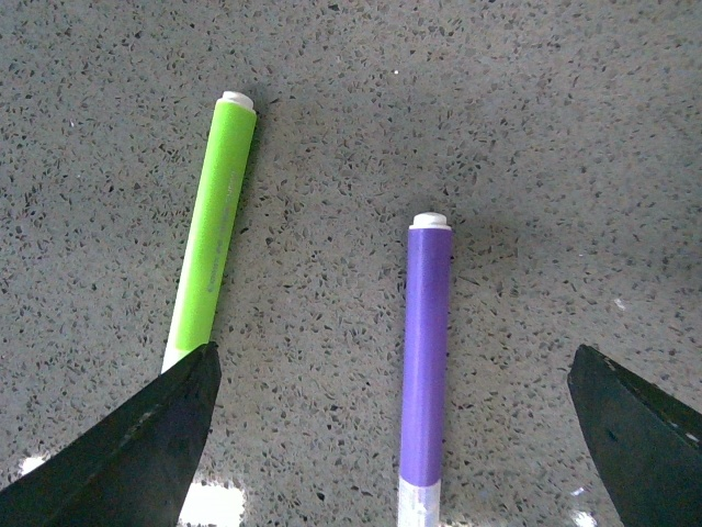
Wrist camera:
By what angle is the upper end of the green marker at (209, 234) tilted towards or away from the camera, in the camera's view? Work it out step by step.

Ends: upper (240, 93); lower (180, 373)
Axis, lower to upper (right, down, forward): x=0.20, y=-0.98, z=0.02
Result: away from the camera by 1 degree

